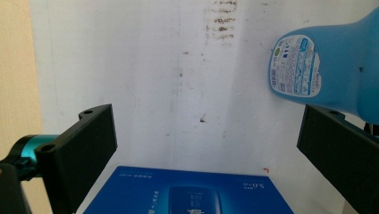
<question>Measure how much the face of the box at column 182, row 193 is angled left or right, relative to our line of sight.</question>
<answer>7 degrees right.</answer>
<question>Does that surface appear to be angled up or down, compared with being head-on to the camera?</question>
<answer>Up.</answer>
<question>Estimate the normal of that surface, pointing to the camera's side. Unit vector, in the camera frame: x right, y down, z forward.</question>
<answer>x=0.09, y=-0.98, z=-0.19</answer>
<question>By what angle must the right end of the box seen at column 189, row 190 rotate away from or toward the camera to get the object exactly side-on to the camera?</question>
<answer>Turn it 7 degrees toward the camera.</answer>
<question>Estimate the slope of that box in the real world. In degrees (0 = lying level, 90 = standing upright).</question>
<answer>3 degrees.</answer>
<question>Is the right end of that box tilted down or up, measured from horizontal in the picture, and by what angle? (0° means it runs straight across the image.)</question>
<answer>2 degrees down.</answer>
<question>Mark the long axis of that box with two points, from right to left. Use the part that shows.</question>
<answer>column 289, row 194 and column 90, row 186</answer>
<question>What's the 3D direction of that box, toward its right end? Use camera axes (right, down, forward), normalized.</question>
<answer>x=0.99, y=0.07, z=0.08</answer>
